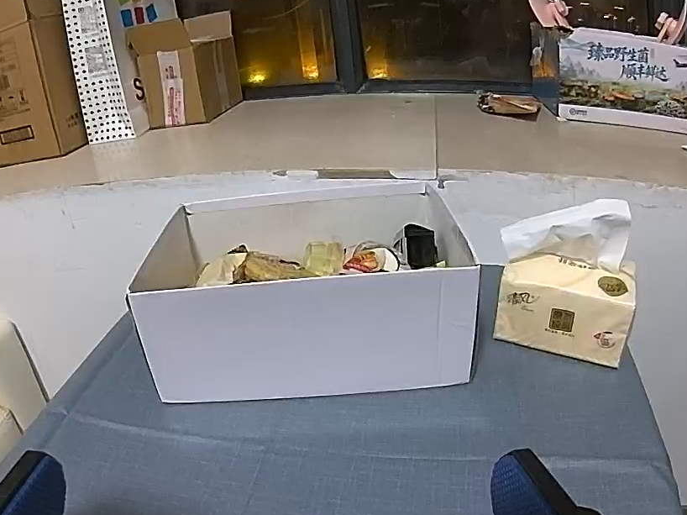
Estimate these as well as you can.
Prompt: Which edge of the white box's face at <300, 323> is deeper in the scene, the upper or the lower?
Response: the lower edge

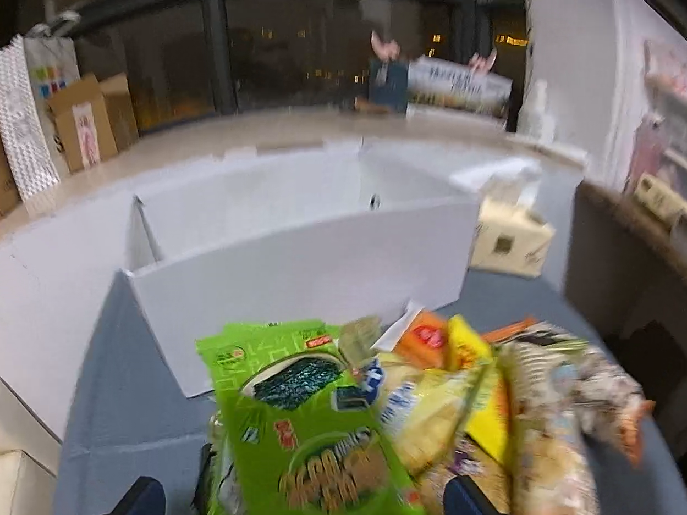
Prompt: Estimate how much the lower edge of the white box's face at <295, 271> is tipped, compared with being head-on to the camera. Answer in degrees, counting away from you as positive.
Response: 31

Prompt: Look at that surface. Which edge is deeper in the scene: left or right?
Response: the right edge

